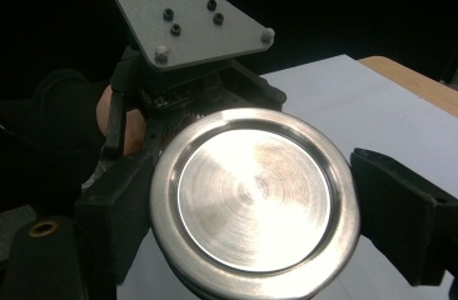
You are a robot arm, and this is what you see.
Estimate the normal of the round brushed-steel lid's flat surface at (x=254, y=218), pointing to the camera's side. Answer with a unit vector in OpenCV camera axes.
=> [0.00, -0.63, -0.77]
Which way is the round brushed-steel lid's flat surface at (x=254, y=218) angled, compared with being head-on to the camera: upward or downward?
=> up
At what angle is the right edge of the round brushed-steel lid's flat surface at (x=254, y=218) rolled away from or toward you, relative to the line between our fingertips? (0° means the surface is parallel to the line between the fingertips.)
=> toward by 1 degree
